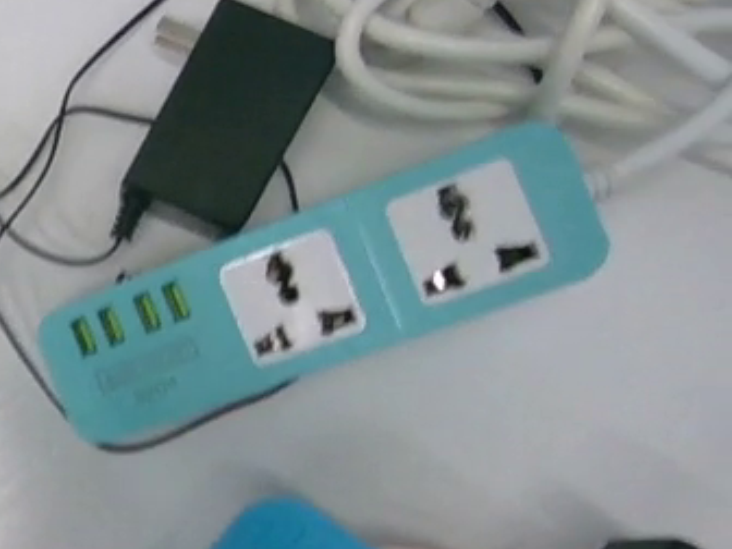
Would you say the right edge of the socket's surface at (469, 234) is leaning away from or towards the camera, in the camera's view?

Away from the camera

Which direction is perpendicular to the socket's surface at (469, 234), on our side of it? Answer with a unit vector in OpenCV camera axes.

x=0.20, y=-0.02, z=-0.98

